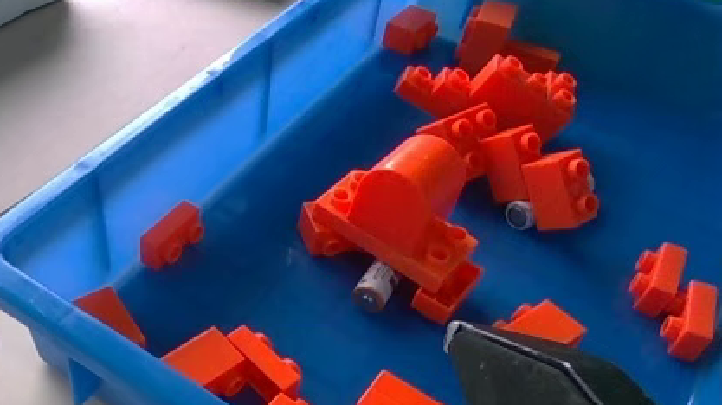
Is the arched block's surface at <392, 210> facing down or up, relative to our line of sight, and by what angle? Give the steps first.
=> Normal (right, down, forward): x=-0.41, y=0.44, z=-0.80
Result: 29 deg down
